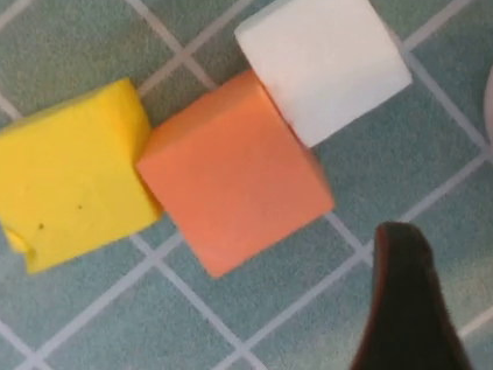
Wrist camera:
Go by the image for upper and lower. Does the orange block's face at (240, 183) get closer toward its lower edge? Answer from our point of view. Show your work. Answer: Normal (right, down, forward): [-0.03, 0.30, -0.95]
Result: no
